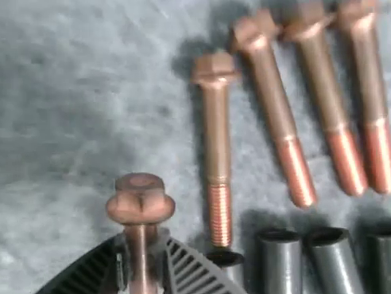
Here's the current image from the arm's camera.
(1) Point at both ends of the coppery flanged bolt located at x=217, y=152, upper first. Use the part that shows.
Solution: x=214, y=52 and x=221, y=246
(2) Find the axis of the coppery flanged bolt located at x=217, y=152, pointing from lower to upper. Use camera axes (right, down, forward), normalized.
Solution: x=-0.06, y=-0.98, z=-0.18
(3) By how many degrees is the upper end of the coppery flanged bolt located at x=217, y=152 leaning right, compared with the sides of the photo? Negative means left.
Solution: -2
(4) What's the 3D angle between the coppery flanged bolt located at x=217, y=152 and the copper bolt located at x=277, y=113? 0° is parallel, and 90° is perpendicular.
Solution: 17°
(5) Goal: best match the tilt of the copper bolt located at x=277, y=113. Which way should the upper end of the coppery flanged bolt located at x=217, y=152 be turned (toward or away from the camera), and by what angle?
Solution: turn it toward the camera by 2°
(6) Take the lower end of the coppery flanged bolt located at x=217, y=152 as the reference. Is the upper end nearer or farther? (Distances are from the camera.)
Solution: nearer
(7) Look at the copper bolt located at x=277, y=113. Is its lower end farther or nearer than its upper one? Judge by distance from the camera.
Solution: farther
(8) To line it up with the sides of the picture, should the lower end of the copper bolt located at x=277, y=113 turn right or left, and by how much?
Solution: turn it left by 17°
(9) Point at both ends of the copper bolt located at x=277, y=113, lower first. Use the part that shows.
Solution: x=306, y=207 and x=247, y=15
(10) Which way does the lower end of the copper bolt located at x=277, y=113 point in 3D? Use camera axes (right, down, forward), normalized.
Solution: x=0.35, y=0.91, z=0.20
